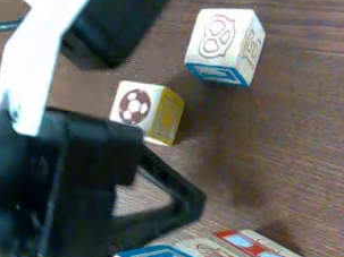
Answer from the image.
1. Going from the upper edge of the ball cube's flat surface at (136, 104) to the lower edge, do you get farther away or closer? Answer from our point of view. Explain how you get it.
Normal (right, down, forward): [-0.41, -0.23, -0.88]
Result: closer
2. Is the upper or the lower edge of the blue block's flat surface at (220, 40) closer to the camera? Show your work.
Normal (right, down, forward): [-0.42, -0.23, -0.88]
Result: lower
